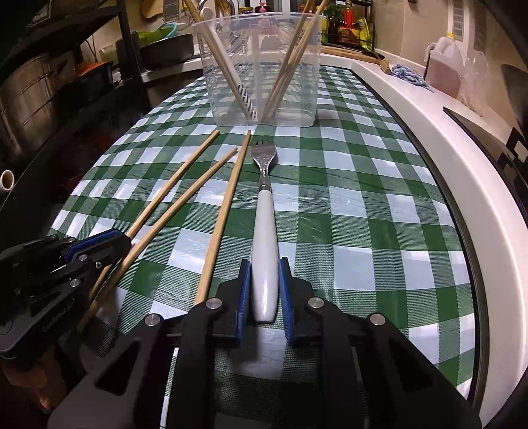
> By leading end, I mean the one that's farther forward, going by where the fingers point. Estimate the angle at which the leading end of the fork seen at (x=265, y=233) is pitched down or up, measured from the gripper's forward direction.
34 degrees up
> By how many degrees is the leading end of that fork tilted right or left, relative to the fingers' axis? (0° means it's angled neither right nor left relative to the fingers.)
0 degrees
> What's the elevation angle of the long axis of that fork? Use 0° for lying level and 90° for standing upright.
4 degrees
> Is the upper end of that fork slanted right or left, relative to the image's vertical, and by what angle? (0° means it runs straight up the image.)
0 degrees
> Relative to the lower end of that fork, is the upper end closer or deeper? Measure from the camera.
deeper
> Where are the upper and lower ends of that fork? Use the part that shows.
(x=264, y=142) and (x=265, y=322)
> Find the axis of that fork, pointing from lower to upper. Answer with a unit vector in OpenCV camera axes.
x=0.00, y=-0.75, z=0.67
